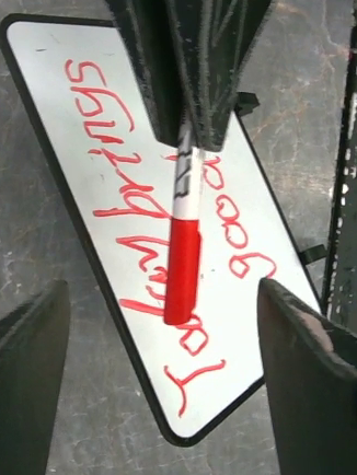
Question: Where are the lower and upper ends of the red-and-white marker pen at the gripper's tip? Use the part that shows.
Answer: 178,325 and 192,120

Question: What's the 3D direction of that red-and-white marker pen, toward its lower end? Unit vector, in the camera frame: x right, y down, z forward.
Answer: [-0.06, 0.96, 0.26]

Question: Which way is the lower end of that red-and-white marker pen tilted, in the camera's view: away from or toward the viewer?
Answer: Away.

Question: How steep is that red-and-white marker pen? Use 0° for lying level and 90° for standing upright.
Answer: 17 deg.

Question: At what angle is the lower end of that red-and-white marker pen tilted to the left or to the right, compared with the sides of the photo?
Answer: 4 deg left.

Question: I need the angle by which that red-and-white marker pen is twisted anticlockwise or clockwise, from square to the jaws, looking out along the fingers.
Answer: 4 deg clockwise.

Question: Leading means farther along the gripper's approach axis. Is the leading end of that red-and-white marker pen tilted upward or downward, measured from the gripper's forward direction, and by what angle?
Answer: 54 deg up.

